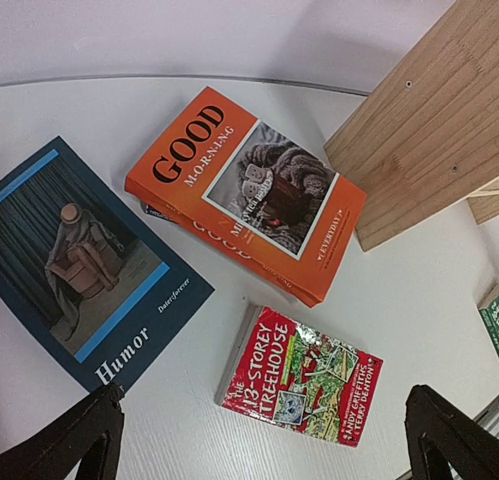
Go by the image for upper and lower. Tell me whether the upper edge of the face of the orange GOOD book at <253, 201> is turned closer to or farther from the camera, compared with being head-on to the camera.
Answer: farther from the camera
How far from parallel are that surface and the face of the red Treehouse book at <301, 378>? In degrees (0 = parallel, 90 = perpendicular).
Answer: 4 degrees
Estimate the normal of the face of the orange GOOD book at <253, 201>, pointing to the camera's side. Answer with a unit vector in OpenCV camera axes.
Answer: x=0.30, y=-0.26, z=-0.92
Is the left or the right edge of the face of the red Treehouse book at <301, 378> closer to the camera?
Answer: the left edge
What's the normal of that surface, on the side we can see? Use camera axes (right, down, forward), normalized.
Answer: x=0.33, y=-0.31, z=-0.89
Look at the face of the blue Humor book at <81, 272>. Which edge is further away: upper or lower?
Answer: the upper edge
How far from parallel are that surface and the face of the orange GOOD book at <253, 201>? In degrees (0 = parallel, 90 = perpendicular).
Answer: 5 degrees
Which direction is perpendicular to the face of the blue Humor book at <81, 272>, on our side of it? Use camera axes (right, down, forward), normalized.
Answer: x=0.33, y=-0.34, z=-0.88
